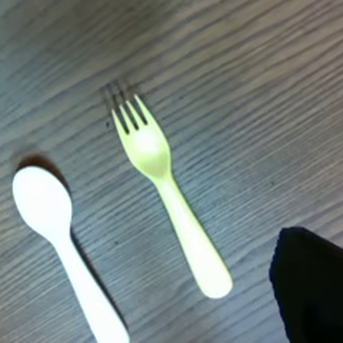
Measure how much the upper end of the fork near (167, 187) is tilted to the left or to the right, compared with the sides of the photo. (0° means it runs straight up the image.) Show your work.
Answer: Ends: upper (119, 92); lower (222, 297)
Result: 27° to the left.
